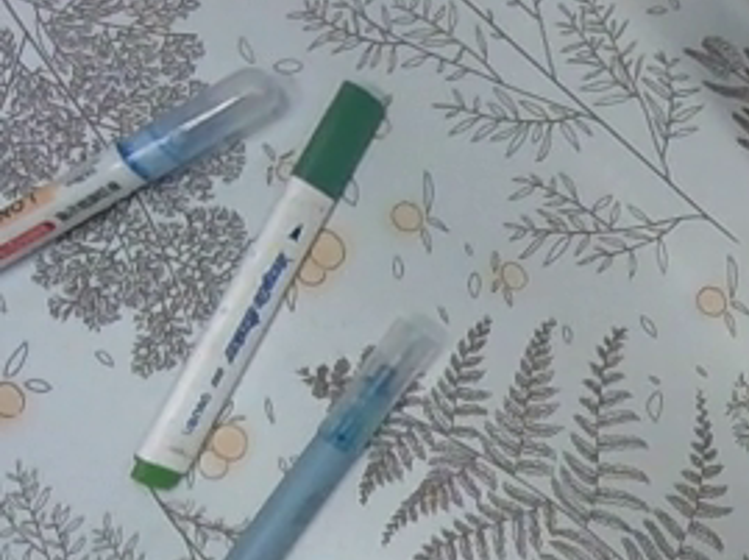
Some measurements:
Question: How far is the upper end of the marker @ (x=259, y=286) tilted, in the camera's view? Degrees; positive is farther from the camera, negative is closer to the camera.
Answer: 1

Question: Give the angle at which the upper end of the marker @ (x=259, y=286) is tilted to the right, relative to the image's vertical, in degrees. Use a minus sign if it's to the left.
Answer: 29

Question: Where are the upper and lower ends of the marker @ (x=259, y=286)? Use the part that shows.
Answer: (x=367, y=89) and (x=150, y=486)

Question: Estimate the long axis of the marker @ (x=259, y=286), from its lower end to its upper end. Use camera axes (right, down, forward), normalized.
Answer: x=0.48, y=-0.88, z=0.06

